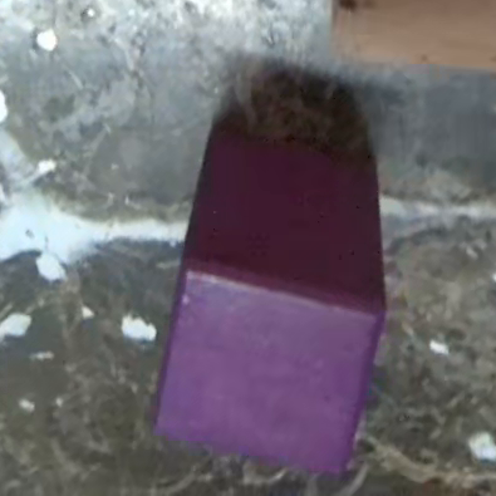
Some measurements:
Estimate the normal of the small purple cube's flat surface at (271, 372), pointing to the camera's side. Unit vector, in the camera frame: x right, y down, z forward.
(-0.09, 0.63, -0.77)

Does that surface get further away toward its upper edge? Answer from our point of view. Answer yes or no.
no

